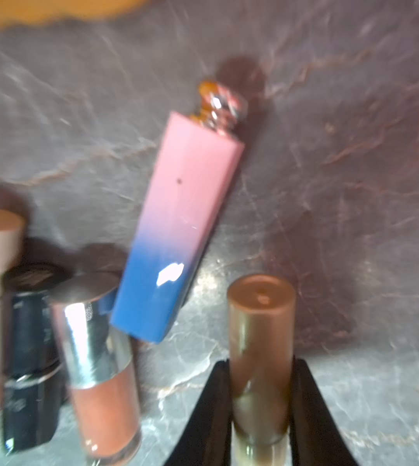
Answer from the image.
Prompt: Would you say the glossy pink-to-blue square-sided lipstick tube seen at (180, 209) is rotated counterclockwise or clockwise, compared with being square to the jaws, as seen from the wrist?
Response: Clockwise.

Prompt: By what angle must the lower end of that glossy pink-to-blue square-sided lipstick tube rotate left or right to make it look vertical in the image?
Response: Turn it right by 19 deg.

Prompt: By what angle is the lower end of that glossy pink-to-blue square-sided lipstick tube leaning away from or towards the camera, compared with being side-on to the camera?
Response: Away from the camera by 22 deg.

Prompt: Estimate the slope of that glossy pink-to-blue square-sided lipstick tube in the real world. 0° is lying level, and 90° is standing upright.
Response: 1 deg.

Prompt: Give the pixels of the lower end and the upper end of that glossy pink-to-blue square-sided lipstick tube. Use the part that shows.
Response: (136, 338) and (221, 85)

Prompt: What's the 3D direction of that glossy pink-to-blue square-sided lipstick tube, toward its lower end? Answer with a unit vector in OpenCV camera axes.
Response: [-0.34, 0.87, 0.35]

